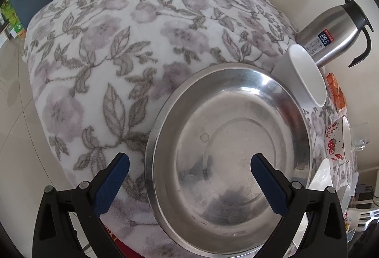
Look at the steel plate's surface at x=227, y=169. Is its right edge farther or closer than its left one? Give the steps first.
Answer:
Normal (right, down, forward): (0.25, -0.16, -0.96)
Result: Farther.
